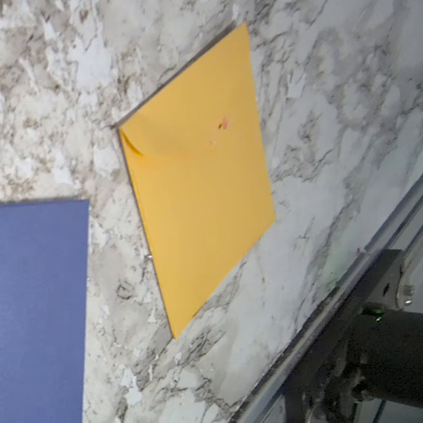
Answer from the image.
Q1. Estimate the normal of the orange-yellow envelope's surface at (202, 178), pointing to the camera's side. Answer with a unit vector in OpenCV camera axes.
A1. (0.91, 0.03, -0.41)

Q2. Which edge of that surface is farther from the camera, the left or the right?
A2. Right

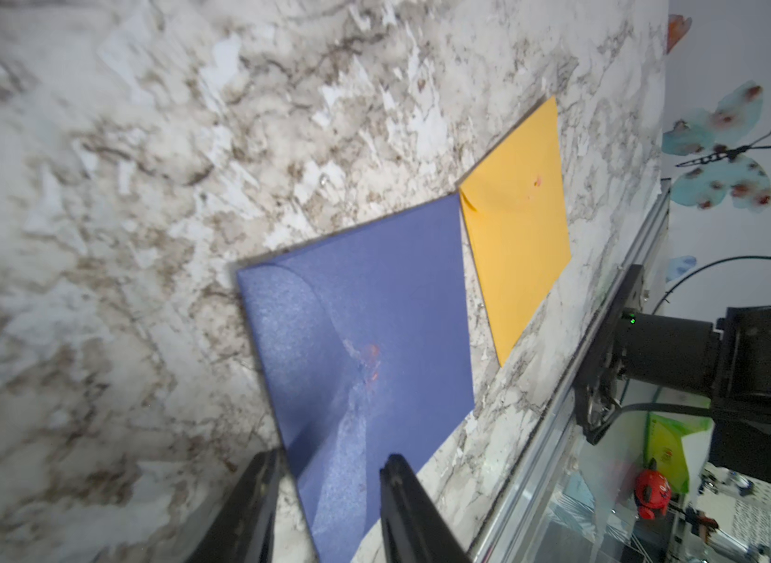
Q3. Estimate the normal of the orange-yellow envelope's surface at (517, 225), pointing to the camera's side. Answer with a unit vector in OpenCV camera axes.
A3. (0.73, 0.10, -0.67)

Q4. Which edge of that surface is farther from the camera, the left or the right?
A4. Right

